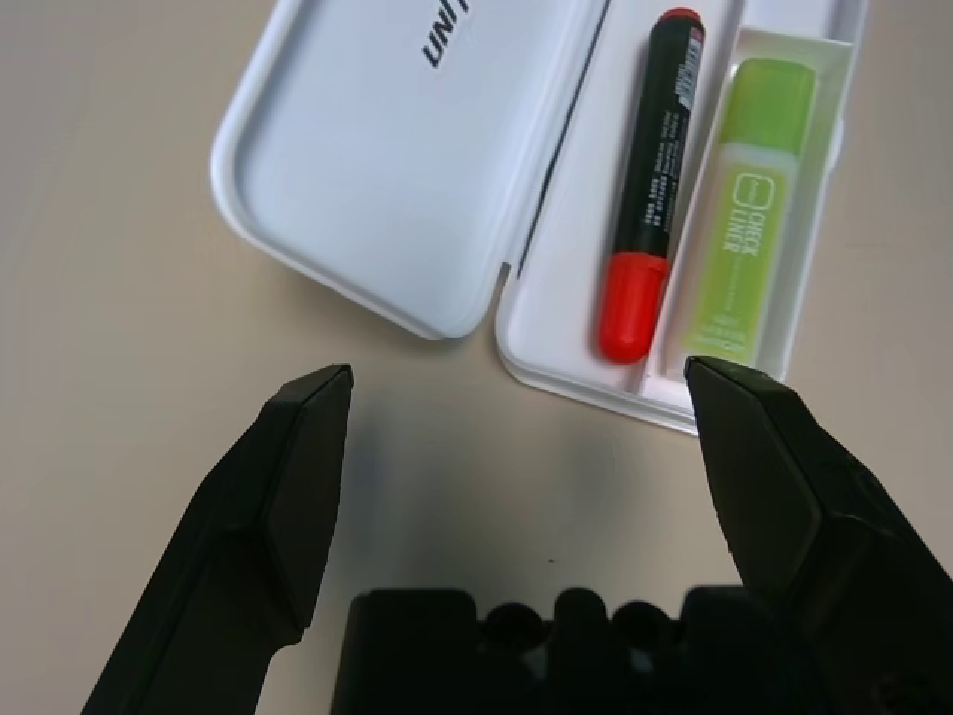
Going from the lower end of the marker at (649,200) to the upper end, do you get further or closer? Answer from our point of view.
further
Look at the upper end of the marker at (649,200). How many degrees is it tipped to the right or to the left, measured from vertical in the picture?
right by 10°
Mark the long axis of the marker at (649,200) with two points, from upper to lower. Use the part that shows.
(681,8) and (620,364)
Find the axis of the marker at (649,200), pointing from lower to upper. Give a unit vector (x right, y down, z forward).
[0.22, -0.95, 0.21]
